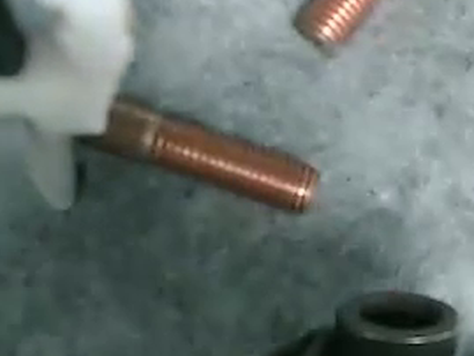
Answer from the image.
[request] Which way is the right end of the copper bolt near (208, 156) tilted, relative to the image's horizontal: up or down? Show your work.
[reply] Ends: right (314, 193); left (91, 117)
Result: down
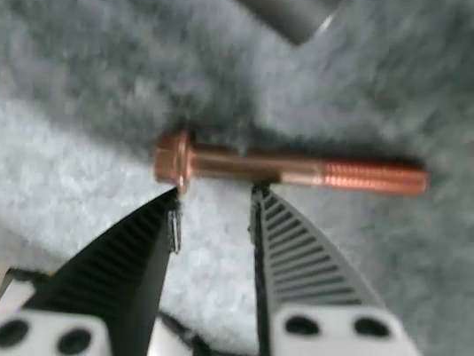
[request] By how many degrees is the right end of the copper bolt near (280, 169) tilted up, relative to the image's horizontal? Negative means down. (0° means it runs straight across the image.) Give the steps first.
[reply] Ends: right (428, 181); left (153, 158)
Result: -5
